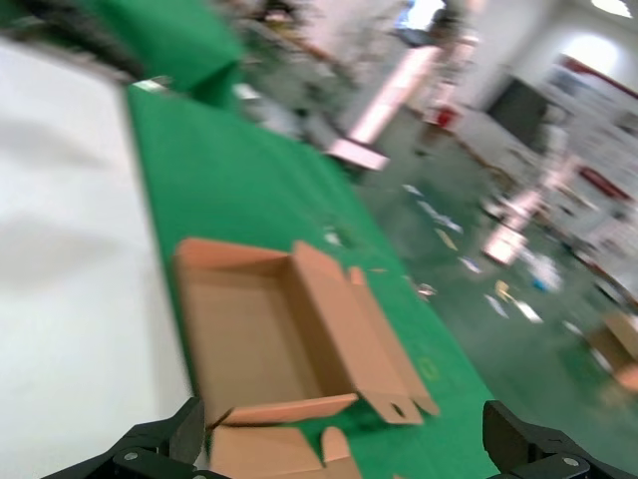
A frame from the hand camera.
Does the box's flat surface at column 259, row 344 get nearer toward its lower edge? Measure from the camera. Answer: Yes.
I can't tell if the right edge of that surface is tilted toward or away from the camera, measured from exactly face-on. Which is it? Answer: Away.
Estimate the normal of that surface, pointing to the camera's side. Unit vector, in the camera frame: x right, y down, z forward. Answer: x=0.54, y=-0.69, z=-0.47
